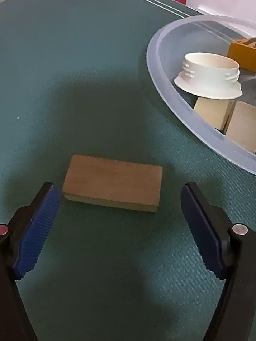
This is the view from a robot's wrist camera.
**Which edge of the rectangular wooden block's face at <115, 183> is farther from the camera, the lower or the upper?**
upper

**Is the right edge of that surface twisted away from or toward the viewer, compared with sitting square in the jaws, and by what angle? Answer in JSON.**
{"direction": "toward", "degrees": 2}

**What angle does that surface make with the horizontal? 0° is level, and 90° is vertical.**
3°

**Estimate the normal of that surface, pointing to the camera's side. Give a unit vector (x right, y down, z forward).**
x=0.01, y=-0.40, z=-0.92

